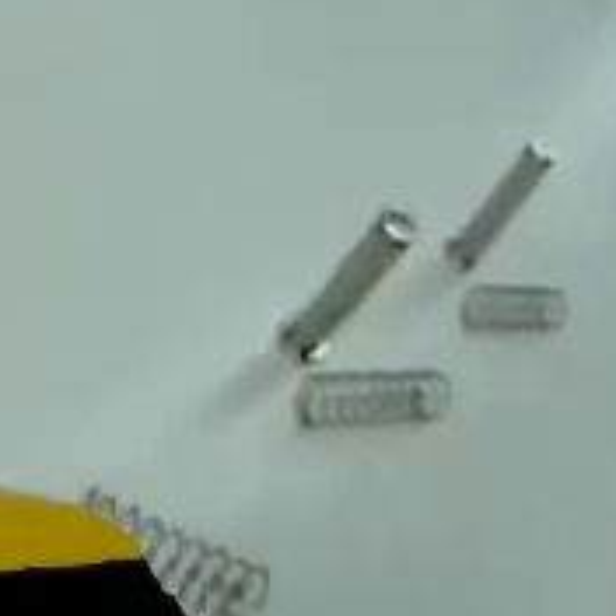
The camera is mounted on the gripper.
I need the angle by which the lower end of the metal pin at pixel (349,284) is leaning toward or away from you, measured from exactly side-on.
42° away
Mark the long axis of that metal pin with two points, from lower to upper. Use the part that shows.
(289,352) and (406,214)
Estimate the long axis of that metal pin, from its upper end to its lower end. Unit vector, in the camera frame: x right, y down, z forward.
x=-0.47, y=0.53, z=0.71
